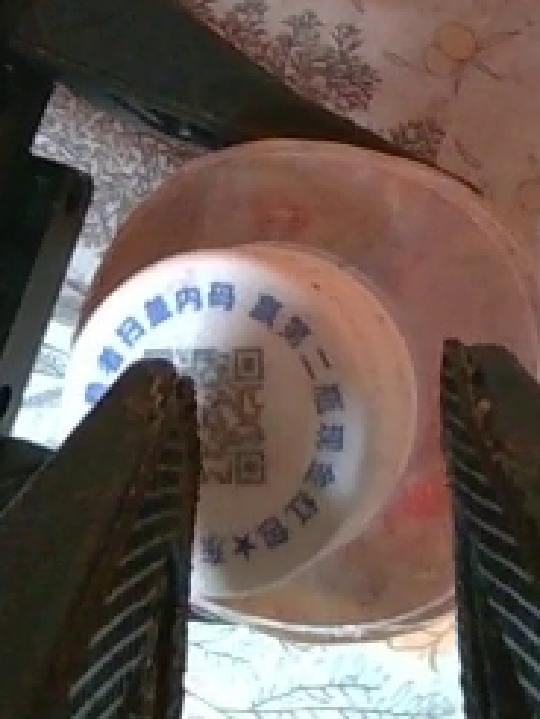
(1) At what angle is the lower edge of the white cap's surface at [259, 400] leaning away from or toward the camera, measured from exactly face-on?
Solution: 6° away.
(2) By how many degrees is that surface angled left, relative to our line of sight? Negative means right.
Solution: 8
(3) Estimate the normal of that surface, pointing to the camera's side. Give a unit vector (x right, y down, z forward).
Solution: (-0.14, 0.08, -0.99)
